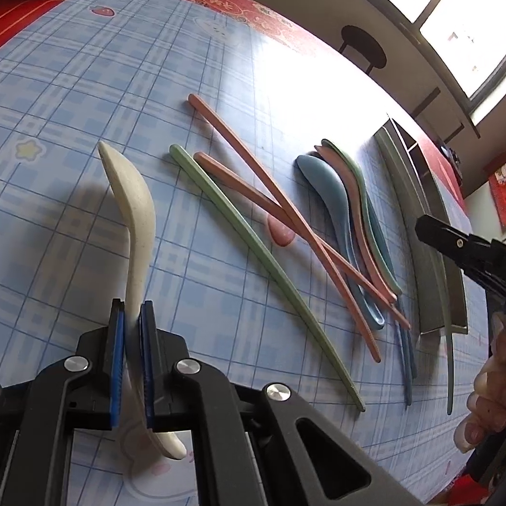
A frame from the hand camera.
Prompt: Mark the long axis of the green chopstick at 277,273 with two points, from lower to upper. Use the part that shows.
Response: 364,411 and 171,145

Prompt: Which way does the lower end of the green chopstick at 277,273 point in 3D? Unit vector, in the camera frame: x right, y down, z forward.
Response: (0.62, 0.77, 0.12)

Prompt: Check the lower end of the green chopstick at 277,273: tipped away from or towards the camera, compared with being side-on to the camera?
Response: Away

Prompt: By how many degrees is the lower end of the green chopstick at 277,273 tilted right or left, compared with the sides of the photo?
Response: Right by 36°

